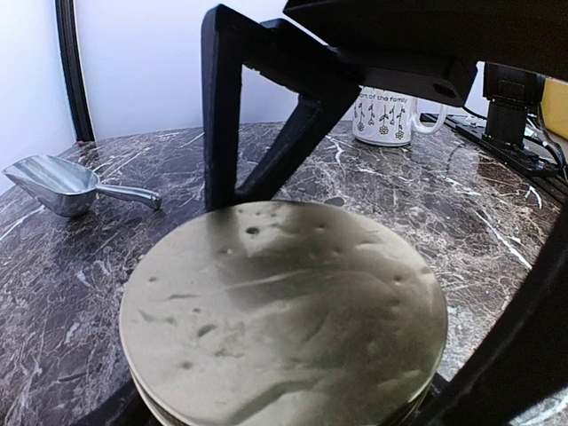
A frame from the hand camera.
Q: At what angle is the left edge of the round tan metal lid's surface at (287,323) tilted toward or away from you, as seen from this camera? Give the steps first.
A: Normal (right, down, forward): [0.02, -0.82, -0.58]
Result: toward me by 2 degrees
